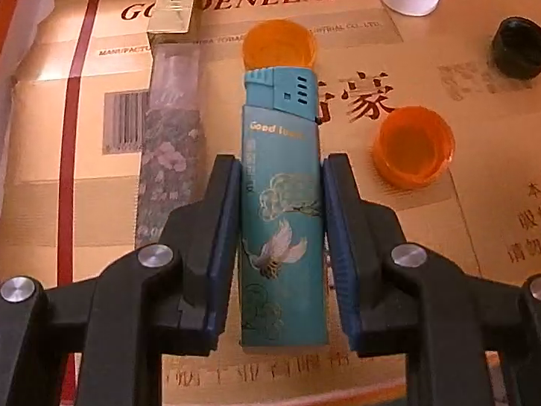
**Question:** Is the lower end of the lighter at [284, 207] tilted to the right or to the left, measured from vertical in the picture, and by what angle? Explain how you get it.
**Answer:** Ends: lower [288, 346]; upper [280, 67]
Result: To the right by 2°

